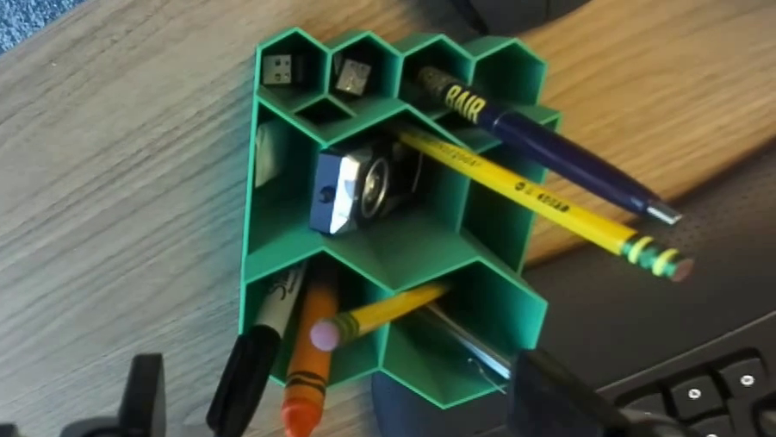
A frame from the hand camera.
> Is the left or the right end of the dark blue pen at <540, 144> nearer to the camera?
the right end
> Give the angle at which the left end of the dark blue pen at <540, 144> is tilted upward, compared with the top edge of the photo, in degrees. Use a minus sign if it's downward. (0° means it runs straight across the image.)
30
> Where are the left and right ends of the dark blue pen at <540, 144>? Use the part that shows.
<418, 73> and <676, 222>
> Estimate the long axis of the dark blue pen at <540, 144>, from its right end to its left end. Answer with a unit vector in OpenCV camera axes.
(-0.55, -0.51, 0.66)
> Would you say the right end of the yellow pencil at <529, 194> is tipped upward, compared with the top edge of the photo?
no
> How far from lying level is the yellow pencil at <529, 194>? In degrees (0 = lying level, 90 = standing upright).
61°
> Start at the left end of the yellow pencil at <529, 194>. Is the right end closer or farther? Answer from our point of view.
closer
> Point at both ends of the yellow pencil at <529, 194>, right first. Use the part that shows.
<688, 274> and <392, 125>
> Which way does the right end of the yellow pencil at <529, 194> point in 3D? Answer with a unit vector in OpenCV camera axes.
(0.58, 0.42, -0.70)
